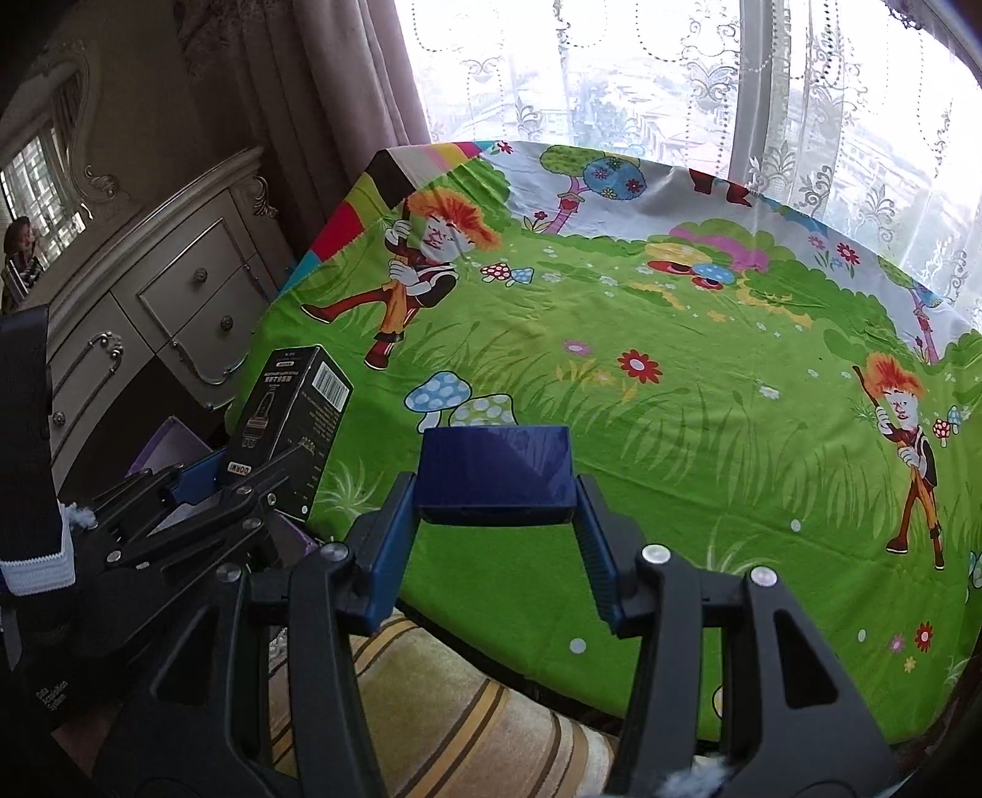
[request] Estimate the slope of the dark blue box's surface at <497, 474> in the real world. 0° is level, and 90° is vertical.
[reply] 3°
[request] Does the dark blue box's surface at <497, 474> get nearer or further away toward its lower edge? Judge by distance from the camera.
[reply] nearer
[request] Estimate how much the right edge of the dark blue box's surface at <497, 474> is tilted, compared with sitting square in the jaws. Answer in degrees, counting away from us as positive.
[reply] -3
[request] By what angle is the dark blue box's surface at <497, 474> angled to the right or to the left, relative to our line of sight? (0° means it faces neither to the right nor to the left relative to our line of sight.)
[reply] 3° left
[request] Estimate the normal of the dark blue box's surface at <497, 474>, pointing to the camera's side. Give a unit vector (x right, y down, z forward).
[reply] [-0.07, -0.58, -0.81]
